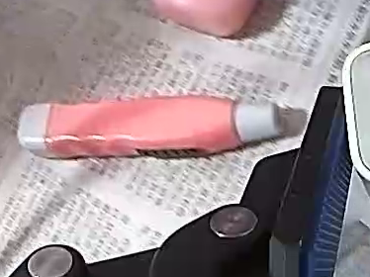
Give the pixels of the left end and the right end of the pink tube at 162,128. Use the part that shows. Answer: 17,130 and 308,119
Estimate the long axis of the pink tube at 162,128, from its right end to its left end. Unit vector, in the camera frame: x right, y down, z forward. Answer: [-0.91, 0.06, 0.41]
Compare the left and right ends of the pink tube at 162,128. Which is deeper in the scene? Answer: The left end.
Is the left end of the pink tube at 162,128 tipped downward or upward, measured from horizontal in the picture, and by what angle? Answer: 2 degrees downward.
